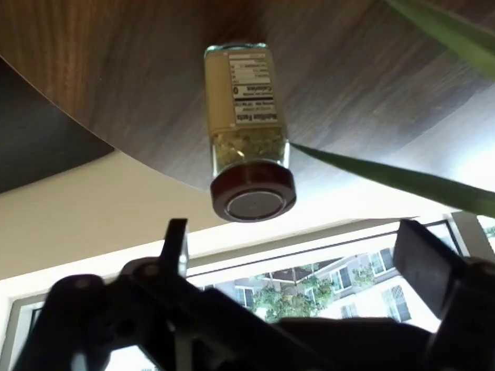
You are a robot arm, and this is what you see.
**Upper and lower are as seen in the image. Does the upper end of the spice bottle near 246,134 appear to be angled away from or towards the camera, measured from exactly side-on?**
away from the camera

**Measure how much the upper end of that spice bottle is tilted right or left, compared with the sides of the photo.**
7° left

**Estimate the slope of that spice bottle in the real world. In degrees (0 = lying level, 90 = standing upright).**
84°

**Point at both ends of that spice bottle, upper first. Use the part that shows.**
235,42 and 256,221

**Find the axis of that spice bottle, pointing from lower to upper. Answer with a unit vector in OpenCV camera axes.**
[-0.10, -0.90, 0.42]

